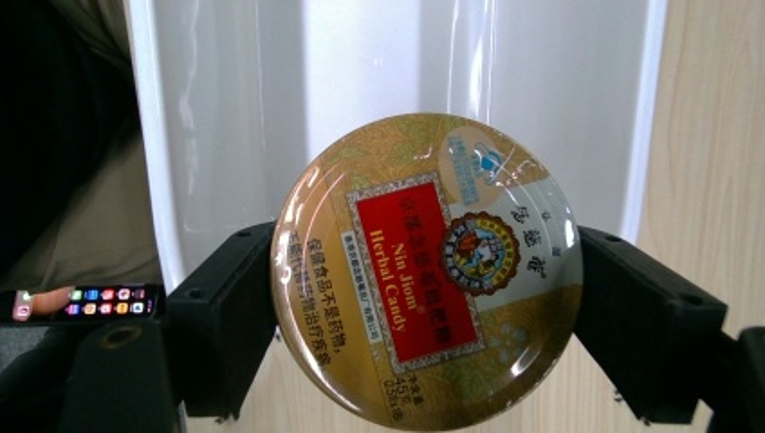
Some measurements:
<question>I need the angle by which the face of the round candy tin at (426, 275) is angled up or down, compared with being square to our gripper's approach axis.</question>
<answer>up by 21 deg</answer>
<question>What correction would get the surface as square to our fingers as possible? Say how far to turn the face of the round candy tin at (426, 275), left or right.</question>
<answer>turn it left by 3 deg</answer>
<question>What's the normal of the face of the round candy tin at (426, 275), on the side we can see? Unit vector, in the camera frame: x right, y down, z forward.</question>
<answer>x=0.06, y=-0.05, z=-1.00</answer>
